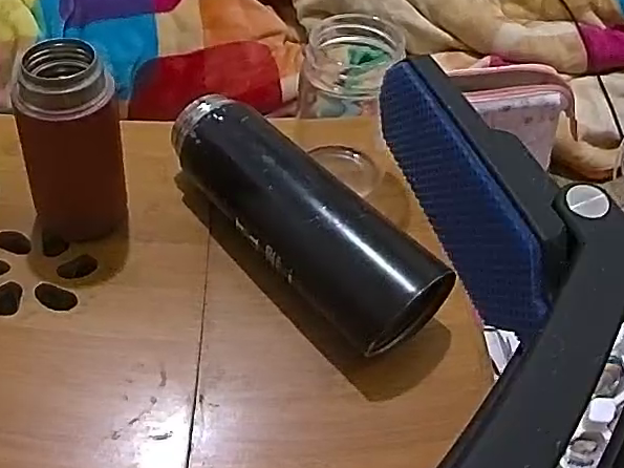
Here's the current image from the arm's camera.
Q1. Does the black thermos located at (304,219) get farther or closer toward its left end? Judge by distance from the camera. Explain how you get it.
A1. Ends: left (190,104); right (419,329)
Axis, right to left (right, down, forward): x=-0.62, y=-0.64, z=0.46
Result: farther

